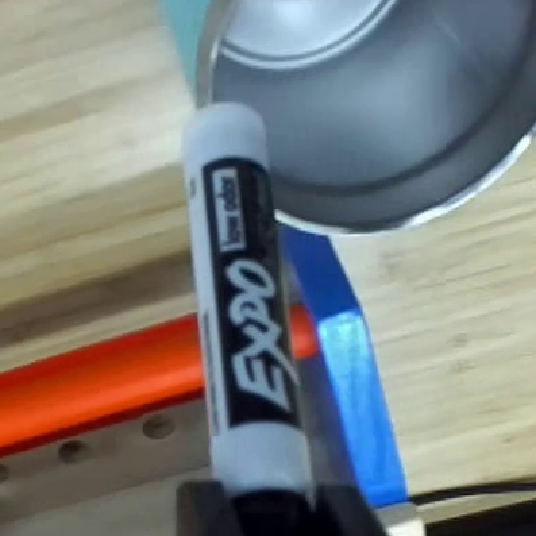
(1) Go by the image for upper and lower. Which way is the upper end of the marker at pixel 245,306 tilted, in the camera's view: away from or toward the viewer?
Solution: away
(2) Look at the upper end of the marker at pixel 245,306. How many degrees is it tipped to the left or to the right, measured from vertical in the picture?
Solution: 6° left
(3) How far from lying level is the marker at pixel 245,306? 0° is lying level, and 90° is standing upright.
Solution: 75°
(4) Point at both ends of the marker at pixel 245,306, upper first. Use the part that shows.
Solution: 223,103 and 267,501
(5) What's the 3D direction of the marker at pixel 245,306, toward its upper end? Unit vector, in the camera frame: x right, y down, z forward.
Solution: [-0.11, -0.75, 0.66]
